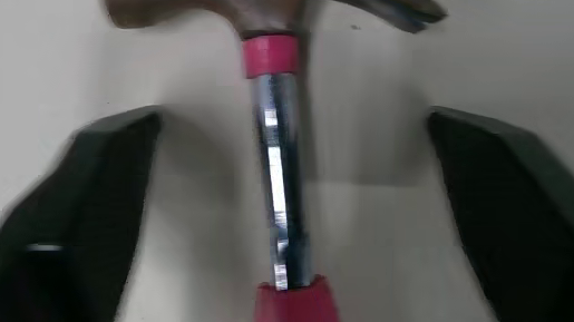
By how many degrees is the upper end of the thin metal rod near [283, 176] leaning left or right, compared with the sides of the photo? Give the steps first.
Ends: upper [273, 74]; lower [293, 289]
Result: 5° left
